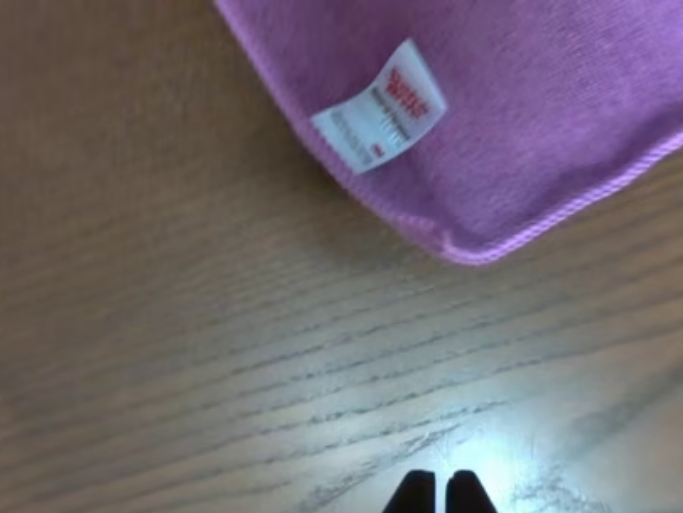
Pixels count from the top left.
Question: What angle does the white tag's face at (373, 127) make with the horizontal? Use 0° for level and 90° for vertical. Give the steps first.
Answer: Normal (right, down, forward): (-0.02, -0.01, -1.00)
Up: (-0.12, 0.15, -0.98)
Result: 11°

